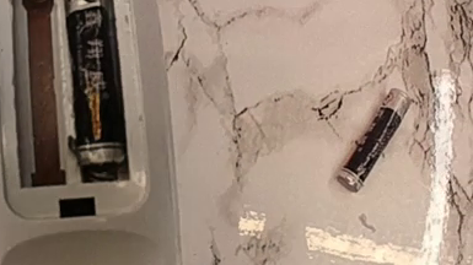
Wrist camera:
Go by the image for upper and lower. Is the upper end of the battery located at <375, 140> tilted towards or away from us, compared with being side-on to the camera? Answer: away
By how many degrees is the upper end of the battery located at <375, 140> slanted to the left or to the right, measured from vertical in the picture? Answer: right by 33°
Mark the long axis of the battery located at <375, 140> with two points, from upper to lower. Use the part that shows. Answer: <404, 93> and <343, 186>
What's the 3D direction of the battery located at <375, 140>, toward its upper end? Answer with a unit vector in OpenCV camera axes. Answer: (0.61, -0.78, 0.12)
